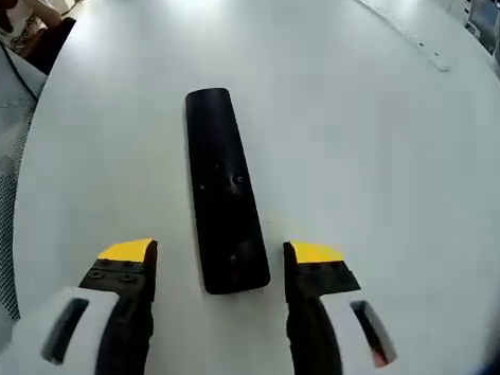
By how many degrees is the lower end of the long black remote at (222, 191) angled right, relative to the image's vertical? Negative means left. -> 9
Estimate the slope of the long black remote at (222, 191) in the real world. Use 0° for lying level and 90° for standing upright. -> 1°.
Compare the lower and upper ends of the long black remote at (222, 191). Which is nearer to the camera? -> The lower end.
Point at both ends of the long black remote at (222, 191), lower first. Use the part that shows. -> (239, 291) and (206, 89)
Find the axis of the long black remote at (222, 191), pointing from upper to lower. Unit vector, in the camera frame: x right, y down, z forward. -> (0.20, 0.92, -0.33)
